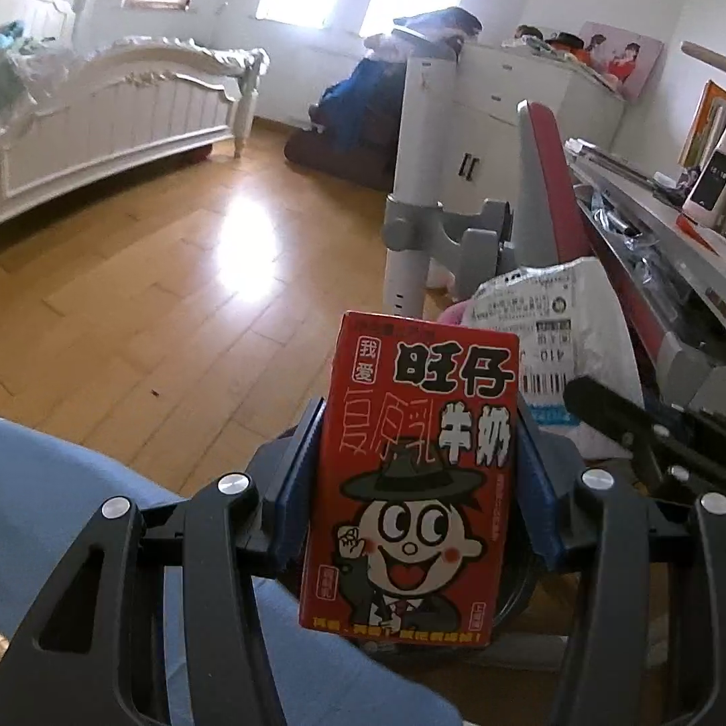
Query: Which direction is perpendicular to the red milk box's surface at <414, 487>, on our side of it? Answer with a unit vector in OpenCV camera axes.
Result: (-0.08, -0.21, -0.97)
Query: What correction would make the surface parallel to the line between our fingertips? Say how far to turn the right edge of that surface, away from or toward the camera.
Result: Turn it 2° toward the camera.
